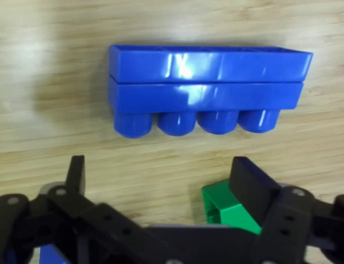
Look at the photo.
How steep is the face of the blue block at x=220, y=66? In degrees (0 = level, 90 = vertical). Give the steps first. Normal (right, down, forward): (0.35, 0.42, -0.84)
Up: (0.37, 0.41, -0.84)
Result: 1°
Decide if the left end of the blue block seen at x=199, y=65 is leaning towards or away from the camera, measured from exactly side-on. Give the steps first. Ends: left x=109, y=64; right x=310, y=66
Axis, right to left (right, down, forward): (-0.93, 0.03, -0.38)
Result: Towards the camera
